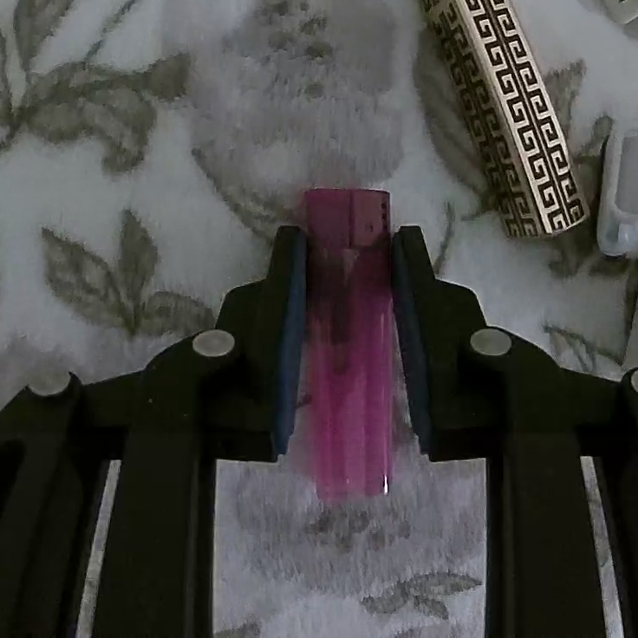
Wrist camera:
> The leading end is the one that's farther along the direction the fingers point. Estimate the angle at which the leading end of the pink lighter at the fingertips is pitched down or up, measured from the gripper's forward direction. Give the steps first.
Ends: upper (350, 188); lower (352, 502)
Axis, lower to upper (right, down, forward): [-0.01, -0.98, -0.20]
Fingers: [0.03, -0.62, 0.79]
Result: 63 deg up.
